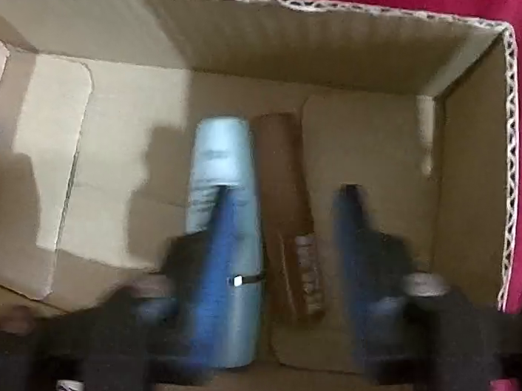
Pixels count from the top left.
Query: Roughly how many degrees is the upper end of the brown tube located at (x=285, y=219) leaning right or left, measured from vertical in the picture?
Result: left by 8 degrees
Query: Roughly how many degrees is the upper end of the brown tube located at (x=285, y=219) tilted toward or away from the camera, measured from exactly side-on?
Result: 0 degrees
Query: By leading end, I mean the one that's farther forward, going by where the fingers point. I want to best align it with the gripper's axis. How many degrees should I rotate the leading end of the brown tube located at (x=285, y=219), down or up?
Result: turn it down by 58 degrees
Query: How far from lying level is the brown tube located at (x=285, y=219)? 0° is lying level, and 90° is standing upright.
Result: 1 degree
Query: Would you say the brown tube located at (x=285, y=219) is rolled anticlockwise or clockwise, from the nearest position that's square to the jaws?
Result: anticlockwise
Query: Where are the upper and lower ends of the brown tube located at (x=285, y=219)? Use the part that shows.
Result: (x=271, y=113) and (x=299, y=324)
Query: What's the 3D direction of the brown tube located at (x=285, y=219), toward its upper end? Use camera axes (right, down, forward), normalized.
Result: x=-0.12, y=-0.99, z=0.06
